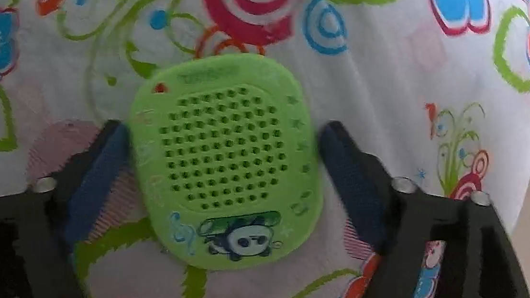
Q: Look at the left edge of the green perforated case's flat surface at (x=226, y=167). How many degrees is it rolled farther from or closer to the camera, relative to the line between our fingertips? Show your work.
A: Normal (right, down, forward): [0.14, 0.14, -0.98]
Line between the fingertips: [0.99, -0.02, 0.14]
Result: 0 deg.
